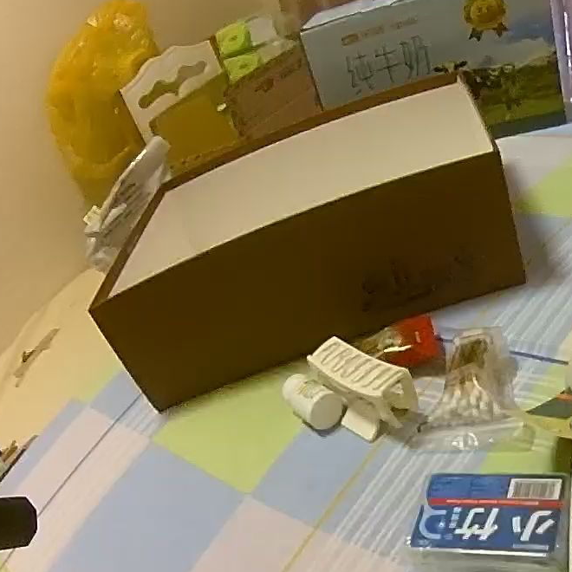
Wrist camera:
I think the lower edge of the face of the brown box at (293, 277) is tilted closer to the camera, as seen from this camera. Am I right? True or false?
False.
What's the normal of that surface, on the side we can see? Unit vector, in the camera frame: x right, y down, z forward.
(-0.07, 0.54, -0.84)
